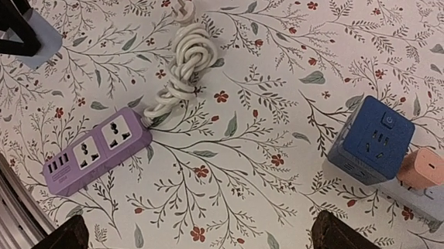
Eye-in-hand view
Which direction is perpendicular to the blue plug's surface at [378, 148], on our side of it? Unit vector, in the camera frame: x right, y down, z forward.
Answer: [-0.17, -0.29, -0.94]
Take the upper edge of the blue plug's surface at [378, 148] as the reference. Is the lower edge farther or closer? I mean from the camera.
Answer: Closer
